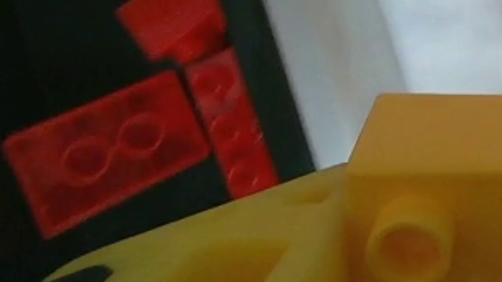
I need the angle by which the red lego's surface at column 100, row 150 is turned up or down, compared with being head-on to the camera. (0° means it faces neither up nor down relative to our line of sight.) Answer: down by 2 degrees
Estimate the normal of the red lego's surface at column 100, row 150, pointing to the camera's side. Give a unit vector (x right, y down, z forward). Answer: x=0.18, y=0.03, z=-0.98
